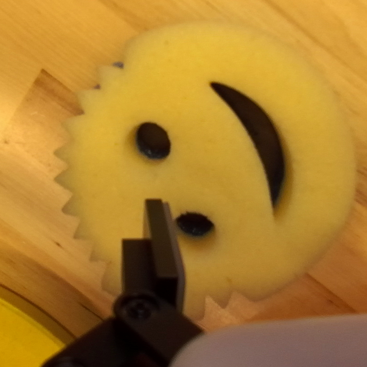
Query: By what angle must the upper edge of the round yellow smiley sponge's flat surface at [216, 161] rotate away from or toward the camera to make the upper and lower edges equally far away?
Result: turn it away from the camera by 12°
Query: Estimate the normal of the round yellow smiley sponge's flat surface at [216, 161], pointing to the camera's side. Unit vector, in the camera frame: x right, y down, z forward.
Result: (-0.04, 0.25, -0.97)
